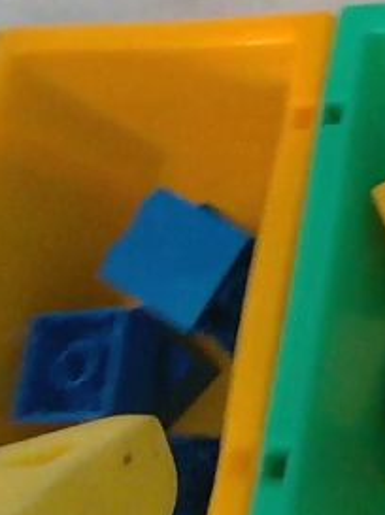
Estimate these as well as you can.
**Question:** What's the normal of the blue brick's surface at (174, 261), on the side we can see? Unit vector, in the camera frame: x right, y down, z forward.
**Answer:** [-0.52, -0.26, -0.82]

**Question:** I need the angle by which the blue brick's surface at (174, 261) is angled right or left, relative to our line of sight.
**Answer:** Left by 34°

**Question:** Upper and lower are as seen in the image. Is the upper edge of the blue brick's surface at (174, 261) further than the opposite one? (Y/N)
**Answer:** Y

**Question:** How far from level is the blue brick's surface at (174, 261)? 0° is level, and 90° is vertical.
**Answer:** 3°

